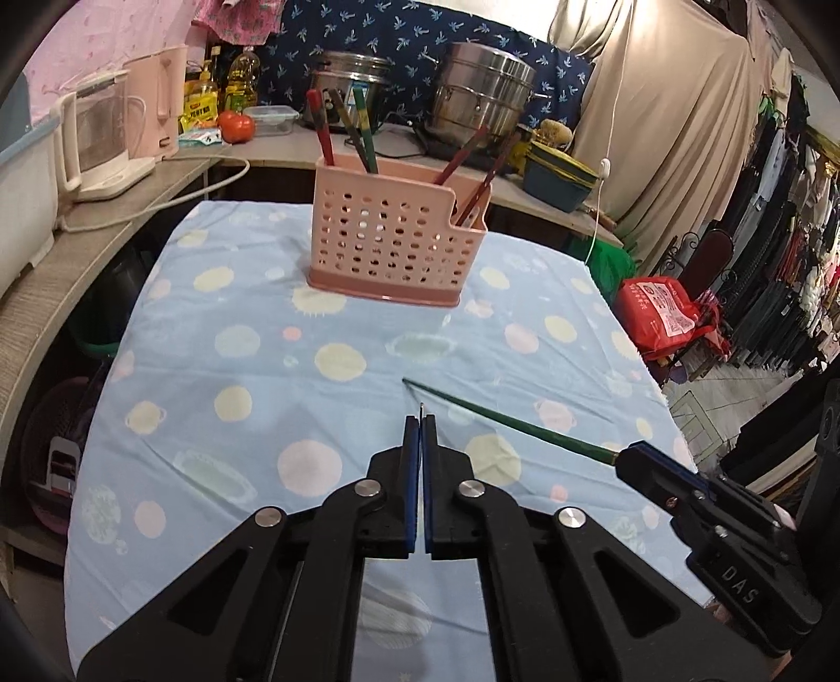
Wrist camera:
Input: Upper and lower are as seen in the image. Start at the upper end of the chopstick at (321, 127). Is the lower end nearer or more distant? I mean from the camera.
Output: more distant
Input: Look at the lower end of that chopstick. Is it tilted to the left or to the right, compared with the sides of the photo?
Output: right
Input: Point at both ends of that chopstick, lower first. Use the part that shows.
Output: (331, 166) and (312, 88)
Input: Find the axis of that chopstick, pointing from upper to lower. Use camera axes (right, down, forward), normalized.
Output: x=0.02, y=0.39, z=0.92
